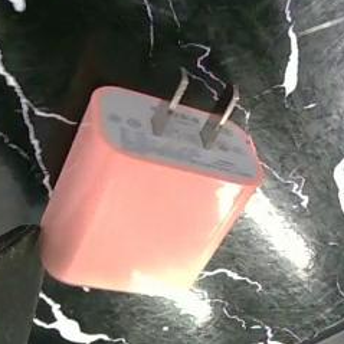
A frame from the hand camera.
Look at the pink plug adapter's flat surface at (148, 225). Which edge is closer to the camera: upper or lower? Upper.
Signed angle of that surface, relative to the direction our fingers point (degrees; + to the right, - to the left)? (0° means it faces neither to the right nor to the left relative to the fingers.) 13
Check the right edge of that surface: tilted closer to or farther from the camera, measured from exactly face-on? Farther.
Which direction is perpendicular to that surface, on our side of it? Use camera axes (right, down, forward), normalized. [0.16, 0.59, -0.79]
